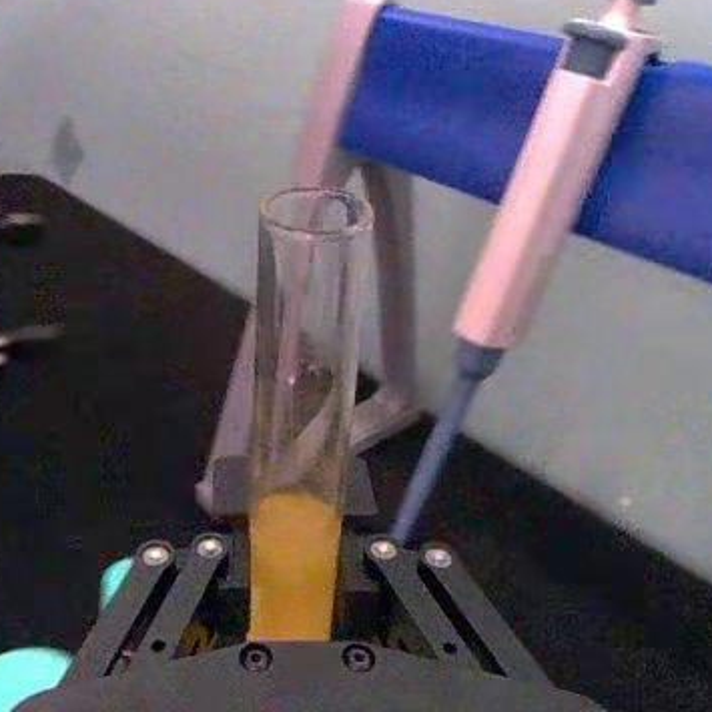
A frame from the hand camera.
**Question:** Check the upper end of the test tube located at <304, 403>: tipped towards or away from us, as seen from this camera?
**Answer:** towards us

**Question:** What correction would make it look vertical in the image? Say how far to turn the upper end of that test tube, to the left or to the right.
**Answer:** turn it to the left by 2 degrees

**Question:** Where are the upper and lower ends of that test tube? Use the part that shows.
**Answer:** <310, 188> and <297, 642>

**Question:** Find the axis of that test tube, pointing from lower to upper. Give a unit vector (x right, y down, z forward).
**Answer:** x=0.06, y=-0.85, z=-0.53

